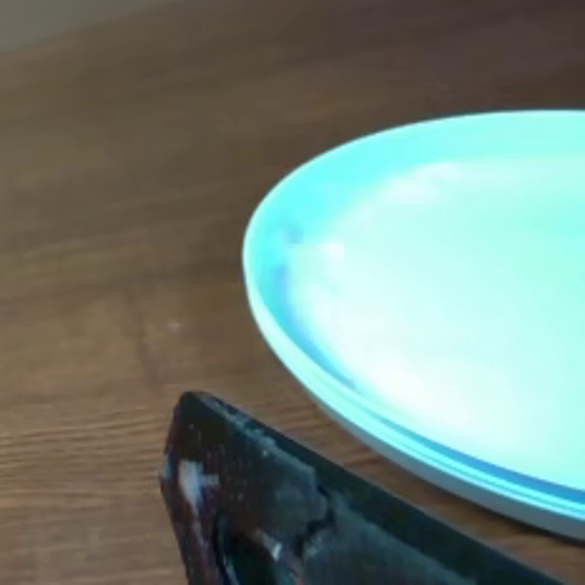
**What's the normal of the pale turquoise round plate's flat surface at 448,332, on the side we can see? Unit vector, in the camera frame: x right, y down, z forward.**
x=0.03, y=-0.75, z=-0.66

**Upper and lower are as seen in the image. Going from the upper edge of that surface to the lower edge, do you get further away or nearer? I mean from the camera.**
Nearer

